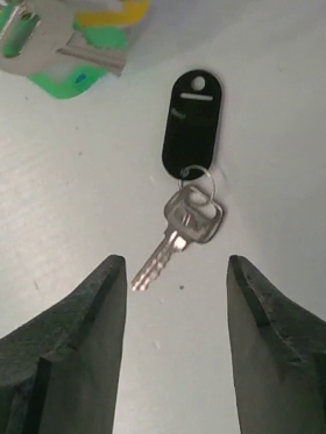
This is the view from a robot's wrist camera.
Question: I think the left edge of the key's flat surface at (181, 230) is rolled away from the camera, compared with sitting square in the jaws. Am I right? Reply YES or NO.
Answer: YES

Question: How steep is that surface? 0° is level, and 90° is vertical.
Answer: 0°

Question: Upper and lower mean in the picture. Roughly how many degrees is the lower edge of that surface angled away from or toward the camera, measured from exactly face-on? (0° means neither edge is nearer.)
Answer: 2° away

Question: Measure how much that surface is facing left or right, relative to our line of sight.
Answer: 10° left

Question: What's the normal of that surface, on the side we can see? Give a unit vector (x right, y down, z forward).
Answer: [-0.21, 0.00, -0.98]

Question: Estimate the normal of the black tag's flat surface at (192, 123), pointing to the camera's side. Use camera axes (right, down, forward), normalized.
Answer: [-0.20, -0.02, -0.98]

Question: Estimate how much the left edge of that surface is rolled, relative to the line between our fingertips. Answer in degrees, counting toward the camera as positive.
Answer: -10

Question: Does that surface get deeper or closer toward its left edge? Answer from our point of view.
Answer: deeper

